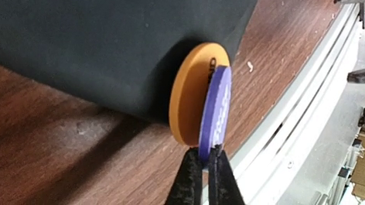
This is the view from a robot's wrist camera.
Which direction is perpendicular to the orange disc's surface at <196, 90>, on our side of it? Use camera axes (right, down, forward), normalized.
(0.73, 0.22, -0.64)
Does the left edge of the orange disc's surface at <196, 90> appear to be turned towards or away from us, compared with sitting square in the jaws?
Towards
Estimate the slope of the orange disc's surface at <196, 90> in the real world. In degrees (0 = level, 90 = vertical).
6 degrees
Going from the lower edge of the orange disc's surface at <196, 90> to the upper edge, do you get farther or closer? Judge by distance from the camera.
Closer
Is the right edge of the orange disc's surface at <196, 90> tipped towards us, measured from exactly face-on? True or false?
False
